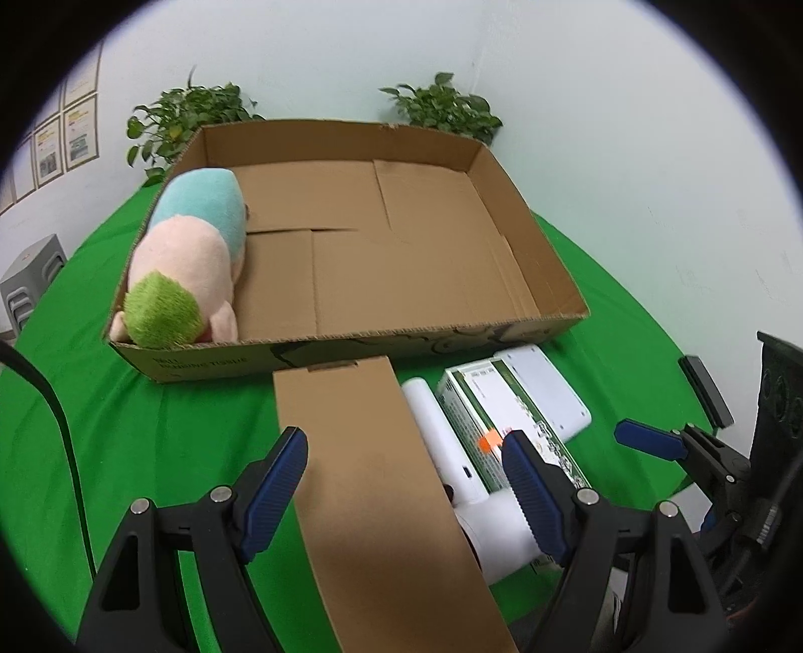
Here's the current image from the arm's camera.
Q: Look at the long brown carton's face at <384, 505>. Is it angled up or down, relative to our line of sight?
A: up
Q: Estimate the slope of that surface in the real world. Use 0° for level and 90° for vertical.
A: 1°
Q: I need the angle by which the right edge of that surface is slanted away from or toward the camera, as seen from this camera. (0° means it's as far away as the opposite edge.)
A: away from the camera by 8°
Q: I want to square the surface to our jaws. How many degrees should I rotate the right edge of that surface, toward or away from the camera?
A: turn it toward the camera by 10°
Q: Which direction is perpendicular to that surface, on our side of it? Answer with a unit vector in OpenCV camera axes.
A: (0.18, -0.72, -0.67)
